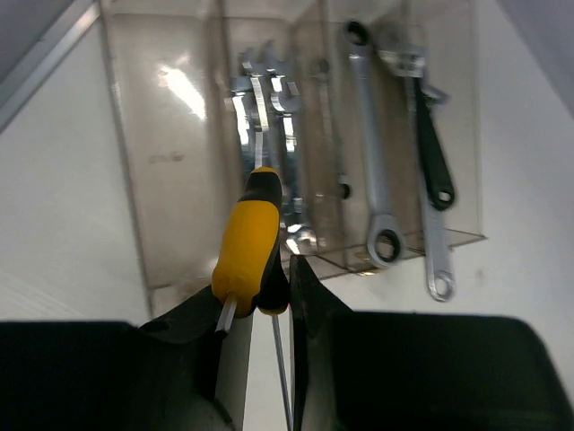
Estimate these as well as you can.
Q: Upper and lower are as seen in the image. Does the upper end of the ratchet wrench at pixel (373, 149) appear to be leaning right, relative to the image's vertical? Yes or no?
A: no
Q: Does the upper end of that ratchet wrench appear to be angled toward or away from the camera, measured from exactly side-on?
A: away
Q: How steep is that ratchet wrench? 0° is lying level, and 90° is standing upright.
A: 19 degrees
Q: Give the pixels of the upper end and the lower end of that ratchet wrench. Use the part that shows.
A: (354, 20) and (389, 266)
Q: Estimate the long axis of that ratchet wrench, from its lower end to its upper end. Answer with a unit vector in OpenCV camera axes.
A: (-0.08, -0.97, 0.22)
